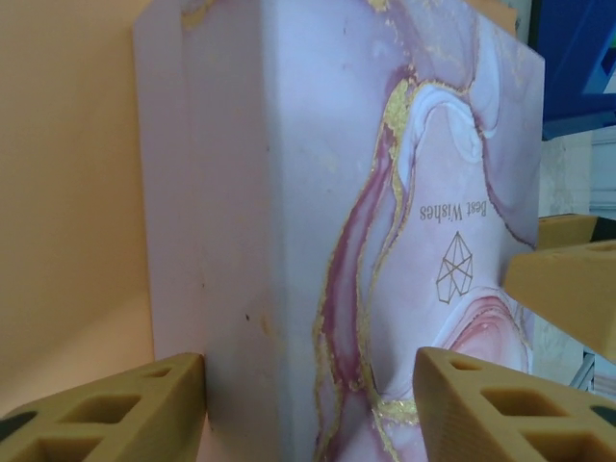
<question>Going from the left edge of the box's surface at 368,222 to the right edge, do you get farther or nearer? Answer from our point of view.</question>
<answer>farther</answer>
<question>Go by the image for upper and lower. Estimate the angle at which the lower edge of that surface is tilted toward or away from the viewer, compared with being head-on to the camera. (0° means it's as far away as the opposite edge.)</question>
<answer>4 degrees away</answer>
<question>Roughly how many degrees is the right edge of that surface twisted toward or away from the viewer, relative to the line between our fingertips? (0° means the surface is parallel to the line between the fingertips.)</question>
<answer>42 degrees away</answer>
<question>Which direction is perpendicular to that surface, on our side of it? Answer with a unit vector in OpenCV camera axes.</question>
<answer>x=0.68, y=0.06, z=-0.73</answer>
